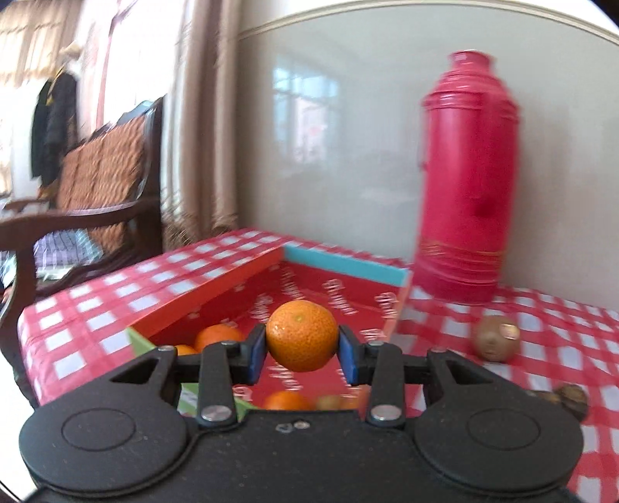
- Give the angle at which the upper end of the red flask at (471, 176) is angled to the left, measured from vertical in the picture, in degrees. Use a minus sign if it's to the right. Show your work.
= Ends: upper (466, 50); lower (454, 302)
Result: -3
